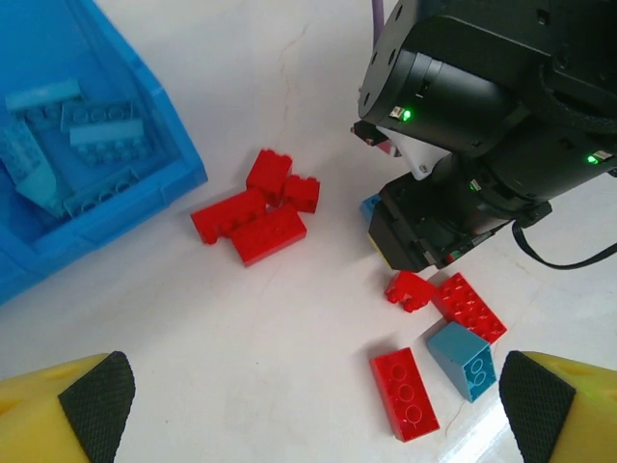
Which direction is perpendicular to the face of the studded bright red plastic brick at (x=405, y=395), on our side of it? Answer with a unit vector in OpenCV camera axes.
x=0.05, y=-0.36, z=-0.93
